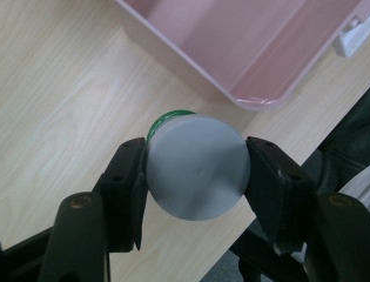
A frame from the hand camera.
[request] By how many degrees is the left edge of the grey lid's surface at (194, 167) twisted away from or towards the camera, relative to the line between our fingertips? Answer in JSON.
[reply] {"direction": "towards", "degrees": 5}
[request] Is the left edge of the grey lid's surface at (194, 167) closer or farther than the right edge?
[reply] closer
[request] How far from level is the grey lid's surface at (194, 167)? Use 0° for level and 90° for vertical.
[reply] 1 degree
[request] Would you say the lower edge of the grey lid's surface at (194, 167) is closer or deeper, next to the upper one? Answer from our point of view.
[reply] deeper
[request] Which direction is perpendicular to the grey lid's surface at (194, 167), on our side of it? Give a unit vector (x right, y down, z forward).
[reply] (0.14, 0.17, -0.98)
